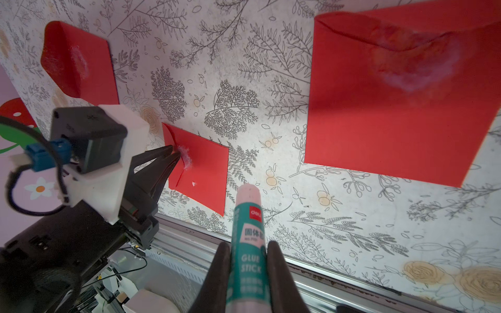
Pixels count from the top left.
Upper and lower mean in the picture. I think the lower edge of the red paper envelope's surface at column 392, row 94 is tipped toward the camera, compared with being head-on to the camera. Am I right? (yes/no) No.
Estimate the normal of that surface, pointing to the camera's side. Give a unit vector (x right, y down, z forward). x=-0.44, y=0.41, z=-0.80
